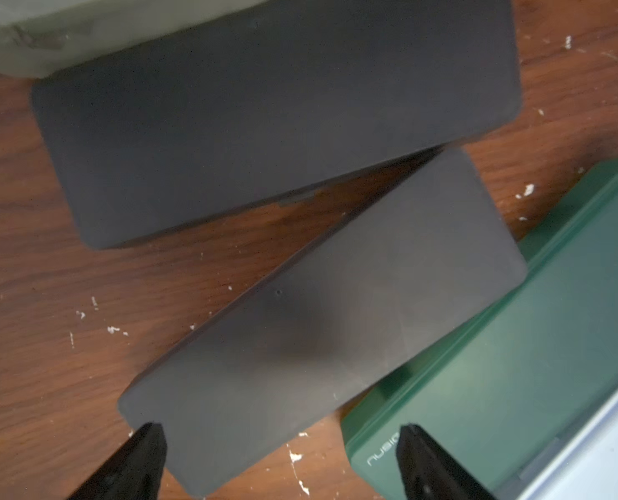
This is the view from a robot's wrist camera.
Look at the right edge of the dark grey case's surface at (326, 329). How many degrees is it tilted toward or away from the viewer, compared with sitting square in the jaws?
toward by 1°

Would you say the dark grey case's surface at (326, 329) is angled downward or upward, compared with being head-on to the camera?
down

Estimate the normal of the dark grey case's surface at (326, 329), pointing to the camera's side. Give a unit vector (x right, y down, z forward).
(0.08, 0.11, -0.99)

